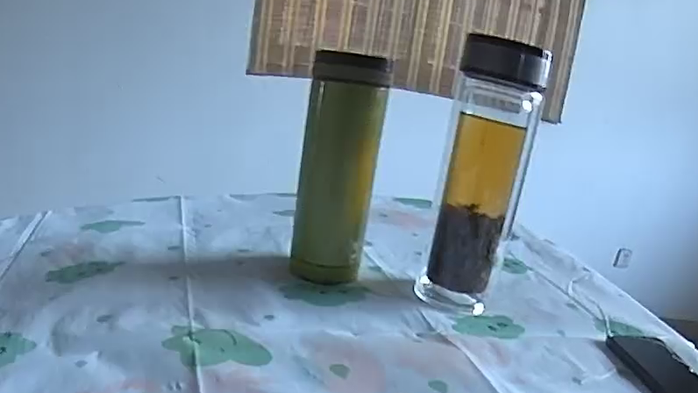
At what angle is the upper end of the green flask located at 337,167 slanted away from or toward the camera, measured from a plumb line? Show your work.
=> Ends: upper 356,52; lower 321,284
Axis, lower to upper (right, down, forward): x=0.14, y=-0.97, z=-0.21
Up: x=0.14, y=-0.96, z=-0.24
Result: Away by 1 degree.
